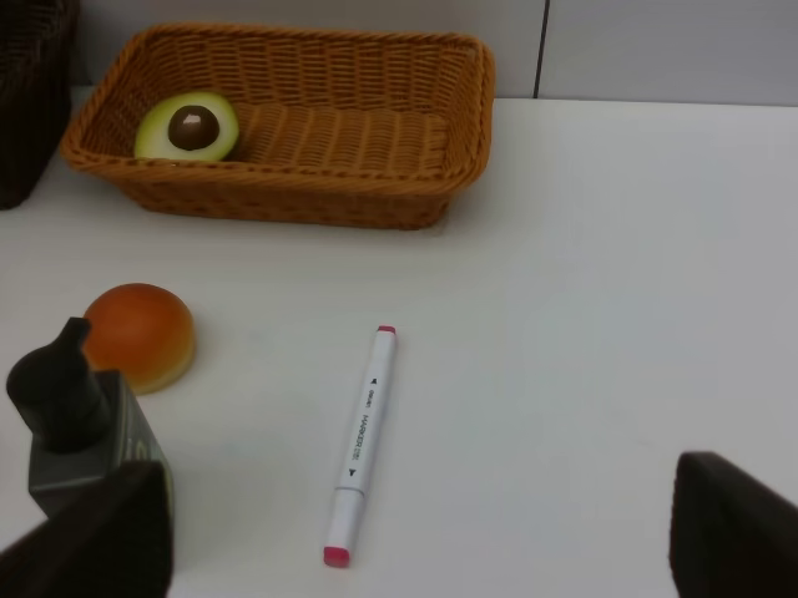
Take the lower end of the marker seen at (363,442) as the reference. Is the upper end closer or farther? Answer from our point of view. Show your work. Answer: Ends: upper (391,326); lower (334,566)
Axis, lower to upper (right, down, forward): [0.16, -0.70, 0.70]
Result: farther
